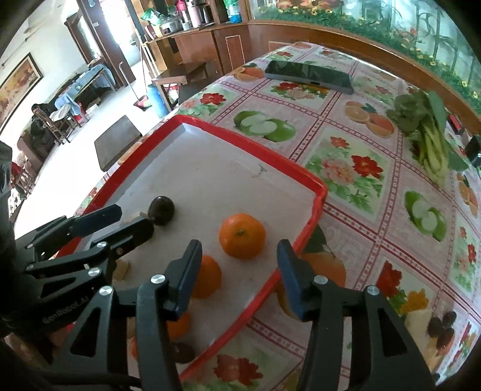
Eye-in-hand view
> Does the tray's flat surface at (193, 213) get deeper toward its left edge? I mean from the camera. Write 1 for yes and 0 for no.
1
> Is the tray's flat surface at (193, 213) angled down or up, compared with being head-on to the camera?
up
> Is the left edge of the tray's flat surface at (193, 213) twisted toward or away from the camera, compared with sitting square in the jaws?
away
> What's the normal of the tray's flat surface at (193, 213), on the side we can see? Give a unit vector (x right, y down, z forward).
x=-0.13, y=-0.47, z=-0.87
